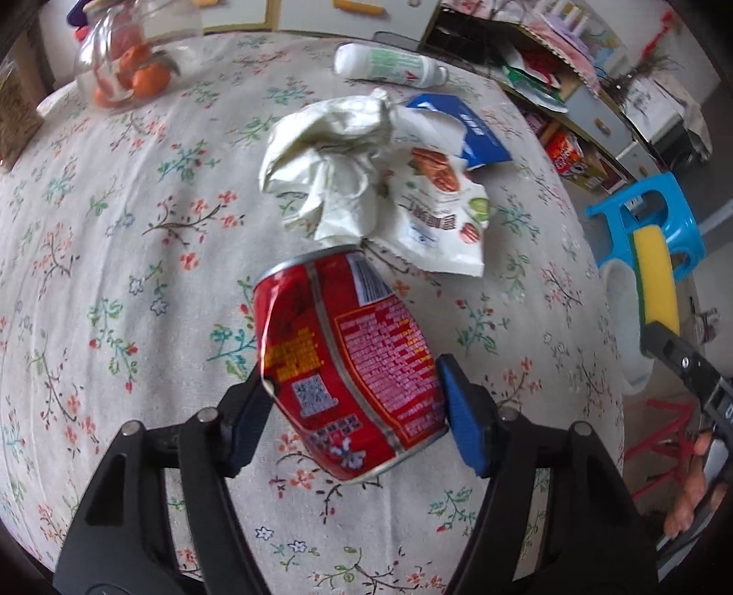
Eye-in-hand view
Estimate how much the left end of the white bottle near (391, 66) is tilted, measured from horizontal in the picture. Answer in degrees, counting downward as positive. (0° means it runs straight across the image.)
-10
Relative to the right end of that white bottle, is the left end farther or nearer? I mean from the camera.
nearer
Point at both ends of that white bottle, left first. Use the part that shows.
(334, 59) and (447, 79)
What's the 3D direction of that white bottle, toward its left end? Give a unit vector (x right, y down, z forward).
[-0.94, 0.14, -0.32]
